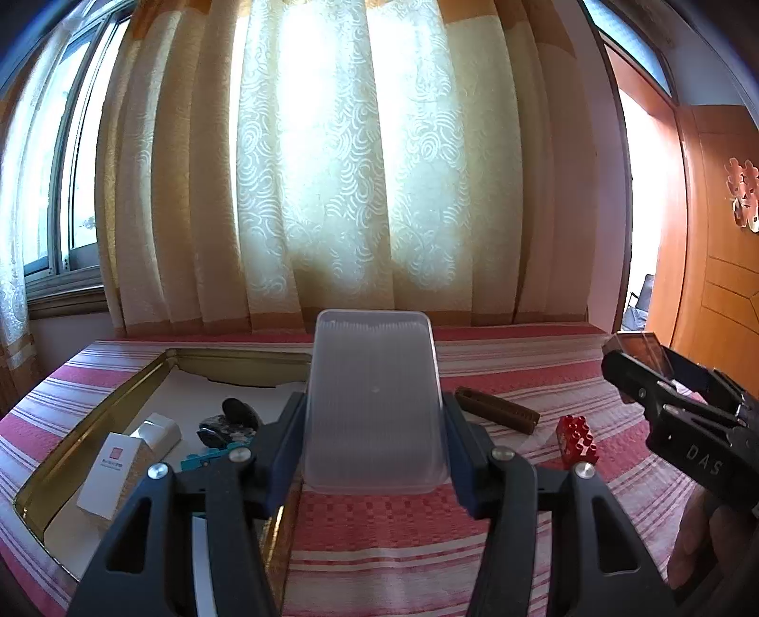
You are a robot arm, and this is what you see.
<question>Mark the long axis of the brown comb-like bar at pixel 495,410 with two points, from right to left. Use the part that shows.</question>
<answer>537,426 and 454,393</answer>
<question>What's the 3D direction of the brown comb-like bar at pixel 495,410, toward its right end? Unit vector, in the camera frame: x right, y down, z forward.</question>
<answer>(0.74, 0.20, -0.64)</answer>
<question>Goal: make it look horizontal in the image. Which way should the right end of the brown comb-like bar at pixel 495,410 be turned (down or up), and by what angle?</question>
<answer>Turn it 21 degrees up</answer>
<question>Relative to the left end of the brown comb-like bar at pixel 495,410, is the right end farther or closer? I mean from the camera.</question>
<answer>Closer</answer>
